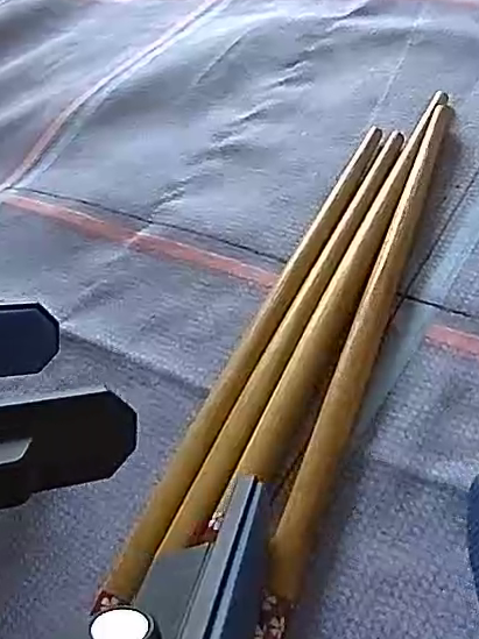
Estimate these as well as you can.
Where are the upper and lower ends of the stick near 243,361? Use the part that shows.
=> 382,130 and 112,596
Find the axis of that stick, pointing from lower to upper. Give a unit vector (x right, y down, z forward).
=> x=0.46, y=-0.74, z=0.49
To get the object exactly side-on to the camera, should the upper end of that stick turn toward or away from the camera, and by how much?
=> Turn it toward the camera by 31 degrees
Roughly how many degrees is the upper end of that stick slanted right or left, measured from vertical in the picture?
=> Right by 30 degrees
